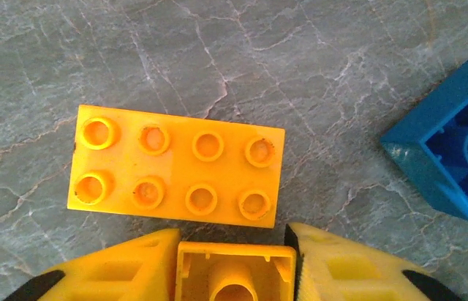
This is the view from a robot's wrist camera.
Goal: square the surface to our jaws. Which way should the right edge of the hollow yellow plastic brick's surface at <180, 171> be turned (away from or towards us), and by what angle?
Turn it towards us by 7°.
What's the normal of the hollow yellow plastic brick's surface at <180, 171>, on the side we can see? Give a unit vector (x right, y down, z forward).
(0.11, 0.05, -0.99)
